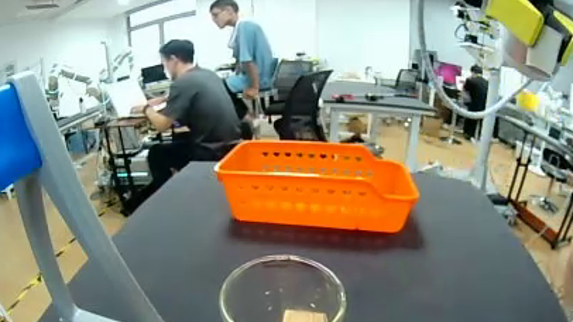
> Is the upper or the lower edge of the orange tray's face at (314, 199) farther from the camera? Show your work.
Normal (right, down, forward): [-0.18, 0.50, -0.85]
Result: lower
